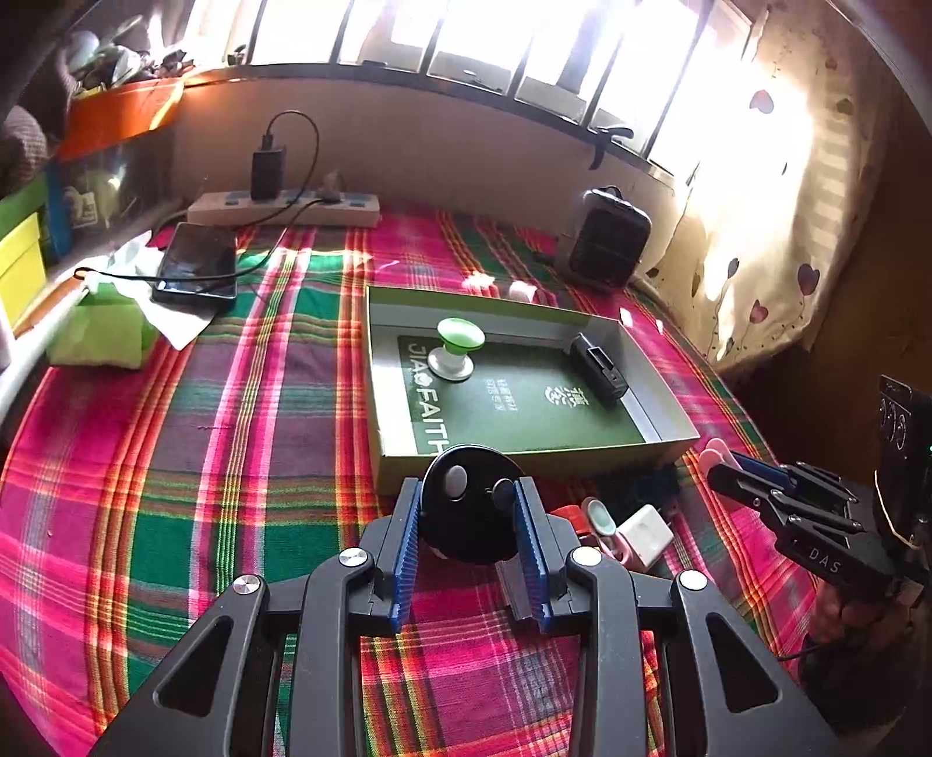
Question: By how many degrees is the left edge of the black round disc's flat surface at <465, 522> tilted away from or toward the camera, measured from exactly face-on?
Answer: Toward by 15 degrees

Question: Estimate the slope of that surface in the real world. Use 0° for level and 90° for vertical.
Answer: 38 degrees

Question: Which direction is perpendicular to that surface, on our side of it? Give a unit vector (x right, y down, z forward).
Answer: [0.25, -0.13, -0.96]

